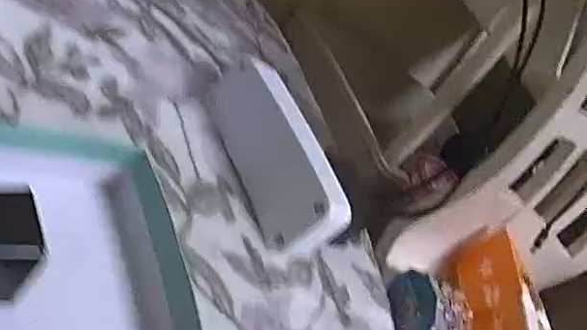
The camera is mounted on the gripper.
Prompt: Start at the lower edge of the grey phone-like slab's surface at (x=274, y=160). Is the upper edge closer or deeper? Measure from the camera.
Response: deeper

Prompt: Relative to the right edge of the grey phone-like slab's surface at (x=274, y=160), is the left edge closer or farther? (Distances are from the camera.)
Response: farther

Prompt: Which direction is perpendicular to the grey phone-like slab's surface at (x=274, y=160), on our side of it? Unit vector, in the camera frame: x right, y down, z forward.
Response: x=-0.51, y=-0.17, z=-0.84

